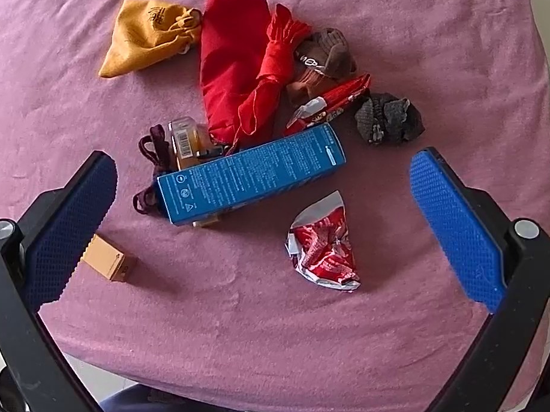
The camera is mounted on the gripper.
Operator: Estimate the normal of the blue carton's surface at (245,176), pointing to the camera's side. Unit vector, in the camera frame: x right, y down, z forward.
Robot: [0.13, -0.11, -0.99]
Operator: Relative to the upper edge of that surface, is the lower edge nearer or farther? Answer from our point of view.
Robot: Nearer.
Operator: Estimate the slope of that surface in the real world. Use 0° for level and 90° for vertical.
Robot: 11°.
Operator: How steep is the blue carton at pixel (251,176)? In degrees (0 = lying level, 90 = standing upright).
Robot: 11°.
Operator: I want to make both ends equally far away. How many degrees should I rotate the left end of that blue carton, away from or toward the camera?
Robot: Turn it 8° away from the camera.
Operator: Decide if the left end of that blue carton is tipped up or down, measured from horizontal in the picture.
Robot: Down.
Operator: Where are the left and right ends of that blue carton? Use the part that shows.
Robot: (160,205) and (340,142)
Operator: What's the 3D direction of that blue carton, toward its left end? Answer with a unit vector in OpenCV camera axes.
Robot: [-0.92, 0.36, -0.16]
